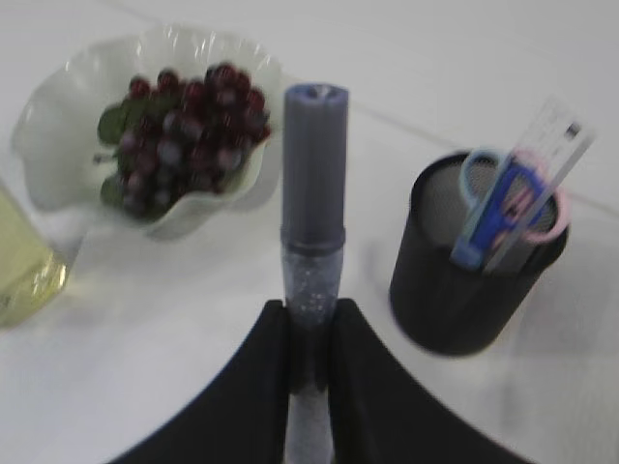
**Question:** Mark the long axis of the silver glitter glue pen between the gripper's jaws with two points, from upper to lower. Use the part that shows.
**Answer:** (315, 84) and (308, 463)

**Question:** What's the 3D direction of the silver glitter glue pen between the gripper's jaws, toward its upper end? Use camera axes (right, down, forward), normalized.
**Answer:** [0.01, -0.88, -0.47]

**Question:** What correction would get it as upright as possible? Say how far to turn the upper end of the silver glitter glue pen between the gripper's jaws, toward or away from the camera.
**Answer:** turn it toward the camera by 27°

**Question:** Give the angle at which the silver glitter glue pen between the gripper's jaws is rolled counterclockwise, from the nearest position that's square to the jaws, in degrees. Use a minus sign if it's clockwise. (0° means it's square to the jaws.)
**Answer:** -1

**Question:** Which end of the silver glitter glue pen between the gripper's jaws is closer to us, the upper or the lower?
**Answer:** upper

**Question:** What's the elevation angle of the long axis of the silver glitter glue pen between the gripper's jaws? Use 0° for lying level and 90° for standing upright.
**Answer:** 62°

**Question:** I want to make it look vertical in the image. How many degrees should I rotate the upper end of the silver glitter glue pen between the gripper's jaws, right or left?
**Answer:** turn it left by 1°

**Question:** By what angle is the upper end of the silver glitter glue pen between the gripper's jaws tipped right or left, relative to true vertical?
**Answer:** right by 7°

